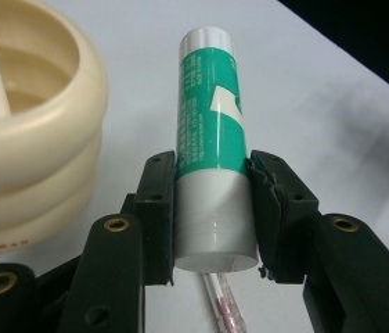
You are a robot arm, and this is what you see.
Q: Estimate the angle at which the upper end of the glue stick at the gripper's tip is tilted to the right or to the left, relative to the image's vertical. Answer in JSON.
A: {"direction": "left", "degrees": 3}
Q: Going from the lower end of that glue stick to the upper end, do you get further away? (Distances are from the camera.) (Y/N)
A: Y
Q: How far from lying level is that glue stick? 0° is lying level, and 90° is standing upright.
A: 2°
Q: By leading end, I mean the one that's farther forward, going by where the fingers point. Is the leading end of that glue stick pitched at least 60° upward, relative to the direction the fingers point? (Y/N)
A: N
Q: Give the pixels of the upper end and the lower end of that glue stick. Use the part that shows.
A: column 206, row 27 and column 218, row 272
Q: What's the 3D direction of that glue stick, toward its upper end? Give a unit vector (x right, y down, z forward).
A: x=-0.01, y=-0.85, z=0.53
